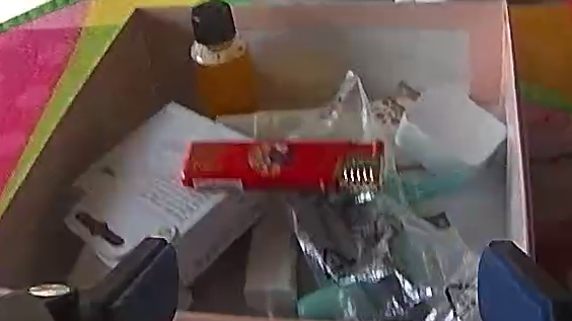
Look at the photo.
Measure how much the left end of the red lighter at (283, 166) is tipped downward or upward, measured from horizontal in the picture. 1° up
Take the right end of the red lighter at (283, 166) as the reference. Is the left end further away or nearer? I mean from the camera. Further away
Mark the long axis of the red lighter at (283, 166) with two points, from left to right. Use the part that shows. (182, 164) and (385, 166)
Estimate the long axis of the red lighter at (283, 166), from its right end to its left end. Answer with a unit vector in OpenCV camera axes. (-0.99, -0.01, 0.16)
